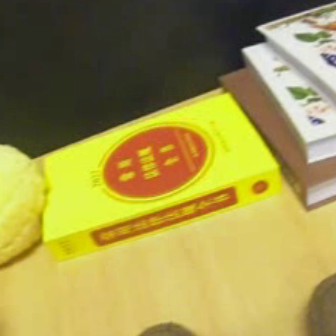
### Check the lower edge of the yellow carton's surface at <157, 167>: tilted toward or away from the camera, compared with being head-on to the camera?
Toward.

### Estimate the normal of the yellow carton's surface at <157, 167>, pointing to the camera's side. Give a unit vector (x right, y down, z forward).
x=-0.28, y=-0.73, z=-0.63

